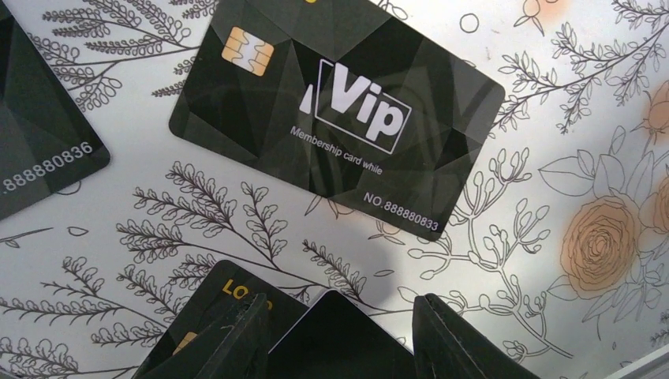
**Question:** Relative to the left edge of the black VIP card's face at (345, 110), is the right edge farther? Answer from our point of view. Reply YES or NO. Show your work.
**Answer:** Normal (right, down, forward): x=0.26, y=0.16, z=-0.95
Result: YES

